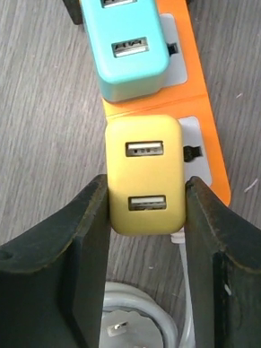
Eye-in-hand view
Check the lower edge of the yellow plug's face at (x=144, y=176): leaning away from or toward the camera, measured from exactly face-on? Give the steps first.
Normal (right, down, forward): (-0.04, 0.14, -0.99)
Result: Away from the camera
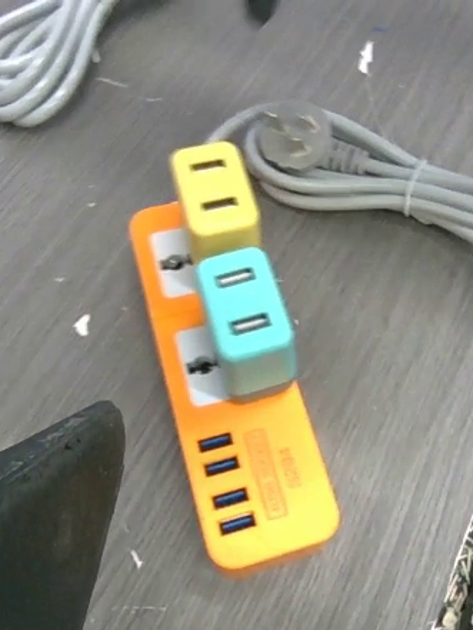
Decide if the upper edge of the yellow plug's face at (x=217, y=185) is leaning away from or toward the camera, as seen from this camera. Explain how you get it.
Normal (right, down, forward): (-0.02, -0.44, -0.90)
Result: Away from the camera
